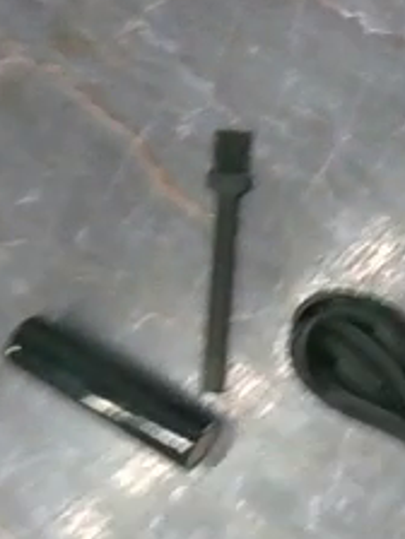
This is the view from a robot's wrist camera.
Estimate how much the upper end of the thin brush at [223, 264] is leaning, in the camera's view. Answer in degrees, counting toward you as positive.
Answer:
-5
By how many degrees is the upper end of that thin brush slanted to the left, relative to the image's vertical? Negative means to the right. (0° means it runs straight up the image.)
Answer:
-4
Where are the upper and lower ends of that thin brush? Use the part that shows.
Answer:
[233, 129] and [213, 393]
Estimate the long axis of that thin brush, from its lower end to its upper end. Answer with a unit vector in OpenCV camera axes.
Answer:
[0.09, -0.99, 0.09]
